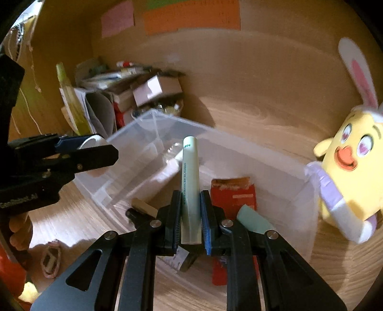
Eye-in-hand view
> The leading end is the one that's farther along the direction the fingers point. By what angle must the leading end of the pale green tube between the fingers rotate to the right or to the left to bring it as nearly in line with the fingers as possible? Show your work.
Ends: upper column 190, row 136; lower column 191, row 244
Axis, lower to upper (right, down, forward): [-0.01, -0.75, 0.67]
Fingers: [-0.02, -0.23, 0.97]
Result: 0°
